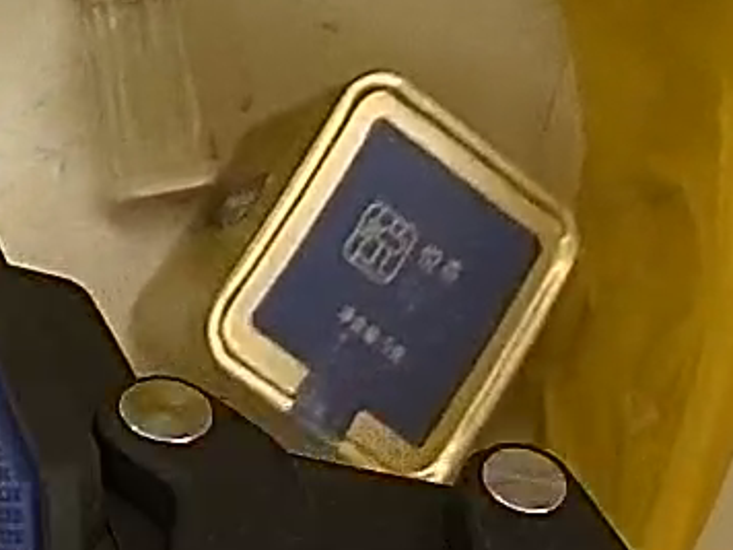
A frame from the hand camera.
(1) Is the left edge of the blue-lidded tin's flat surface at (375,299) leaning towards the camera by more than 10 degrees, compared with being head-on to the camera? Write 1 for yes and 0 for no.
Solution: 1
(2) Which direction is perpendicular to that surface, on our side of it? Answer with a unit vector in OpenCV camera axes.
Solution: (0.35, 0.00, -0.94)
